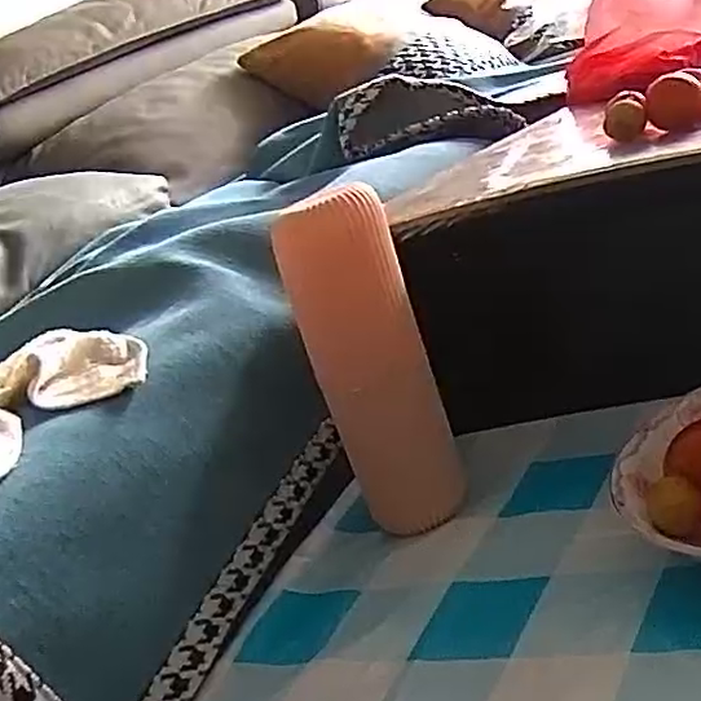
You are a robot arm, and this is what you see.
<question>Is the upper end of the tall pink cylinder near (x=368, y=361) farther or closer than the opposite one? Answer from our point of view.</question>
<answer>closer</answer>
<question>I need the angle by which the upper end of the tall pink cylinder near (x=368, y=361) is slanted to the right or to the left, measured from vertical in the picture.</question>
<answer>19° left</answer>
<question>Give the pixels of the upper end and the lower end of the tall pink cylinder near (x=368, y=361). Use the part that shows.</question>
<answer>(x=315, y=194) and (x=429, y=527)</answer>
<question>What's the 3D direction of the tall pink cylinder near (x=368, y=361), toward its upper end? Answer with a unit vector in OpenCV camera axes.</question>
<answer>[-0.35, -0.90, -0.26]</answer>
